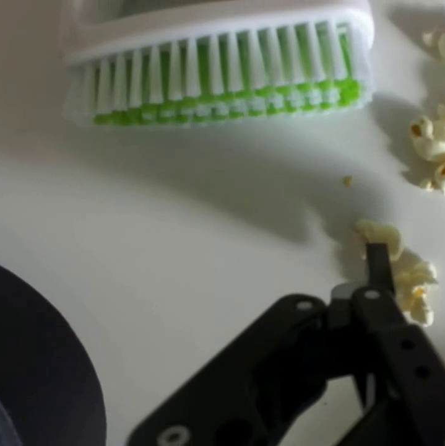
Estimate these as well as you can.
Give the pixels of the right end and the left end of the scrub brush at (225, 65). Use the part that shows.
(374, 57) and (53, 74)
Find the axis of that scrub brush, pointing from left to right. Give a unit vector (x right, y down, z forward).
(0.96, -0.04, -0.29)
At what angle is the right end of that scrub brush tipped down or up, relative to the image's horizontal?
3 deg up.
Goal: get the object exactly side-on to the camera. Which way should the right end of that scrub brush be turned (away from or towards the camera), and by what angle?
Turn it 16 deg away from the camera.
